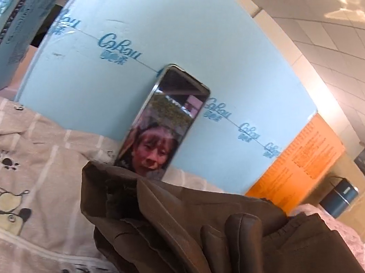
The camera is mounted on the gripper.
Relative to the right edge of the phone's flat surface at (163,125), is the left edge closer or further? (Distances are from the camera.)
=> closer
